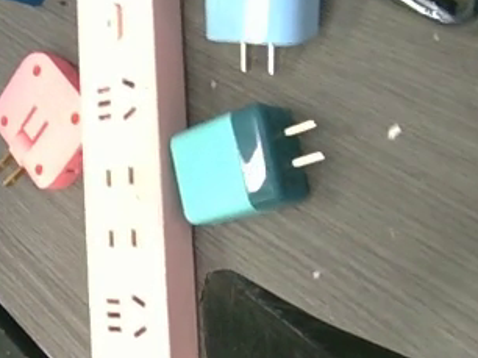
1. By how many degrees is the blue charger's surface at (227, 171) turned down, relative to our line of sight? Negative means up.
-2
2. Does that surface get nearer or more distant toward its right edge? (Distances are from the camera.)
nearer
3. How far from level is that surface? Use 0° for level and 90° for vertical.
2°
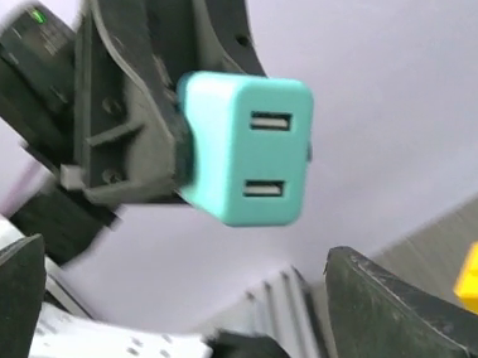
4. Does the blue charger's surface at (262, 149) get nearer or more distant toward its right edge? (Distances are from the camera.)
more distant
